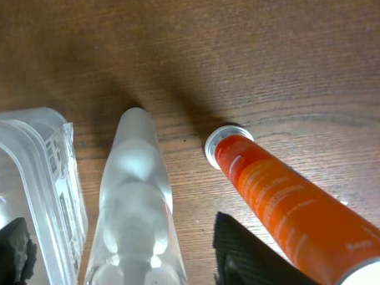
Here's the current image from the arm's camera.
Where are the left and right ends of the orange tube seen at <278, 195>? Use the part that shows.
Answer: <214, 132> and <368, 283>
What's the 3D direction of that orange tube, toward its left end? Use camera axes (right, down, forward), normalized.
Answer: x=-0.17, y=-0.30, z=0.94
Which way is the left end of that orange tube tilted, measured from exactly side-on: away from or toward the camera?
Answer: away
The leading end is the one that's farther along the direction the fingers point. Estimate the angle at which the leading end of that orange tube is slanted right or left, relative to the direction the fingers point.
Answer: right by 6 deg
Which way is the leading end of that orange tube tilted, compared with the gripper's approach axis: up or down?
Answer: down
